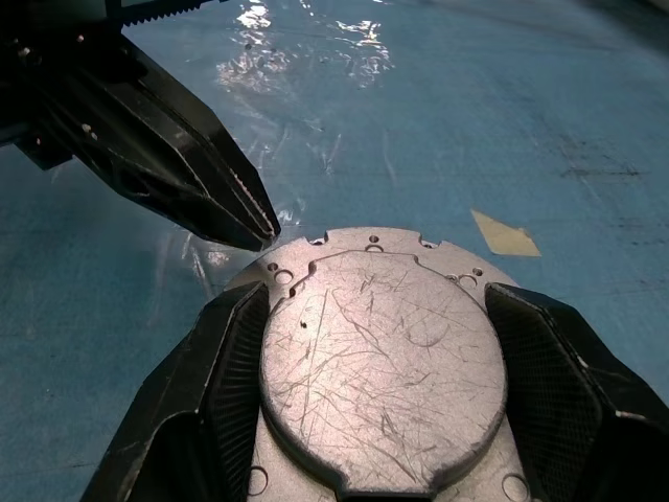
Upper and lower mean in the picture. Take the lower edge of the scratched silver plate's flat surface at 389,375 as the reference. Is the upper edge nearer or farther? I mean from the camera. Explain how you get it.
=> Normal (right, down, forward): [0.03, -0.72, -0.69]
Result: farther
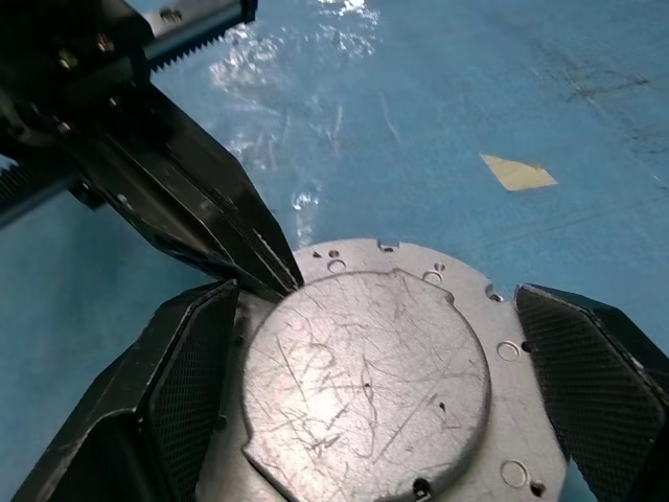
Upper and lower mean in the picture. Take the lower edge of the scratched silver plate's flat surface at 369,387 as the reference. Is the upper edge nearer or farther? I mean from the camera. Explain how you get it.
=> Normal (right, down, forward): [-0.05, -0.64, -0.77]
Result: farther
